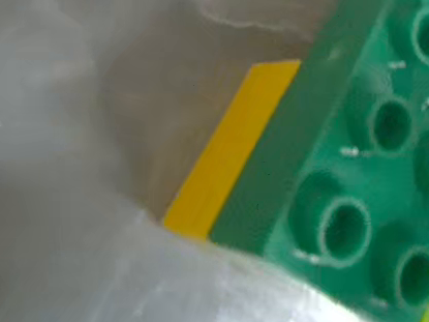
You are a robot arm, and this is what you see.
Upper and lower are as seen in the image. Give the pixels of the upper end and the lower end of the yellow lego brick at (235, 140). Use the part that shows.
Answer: (285, 54) and (180, 235)
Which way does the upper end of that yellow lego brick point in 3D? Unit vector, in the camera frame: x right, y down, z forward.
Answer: x=0.50, y=-0.87, z=0.01
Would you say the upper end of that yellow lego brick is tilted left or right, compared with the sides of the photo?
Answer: right
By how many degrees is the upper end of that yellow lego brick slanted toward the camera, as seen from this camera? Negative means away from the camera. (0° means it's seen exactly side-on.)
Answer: -3
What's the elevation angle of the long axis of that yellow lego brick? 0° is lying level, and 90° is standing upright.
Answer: 7°
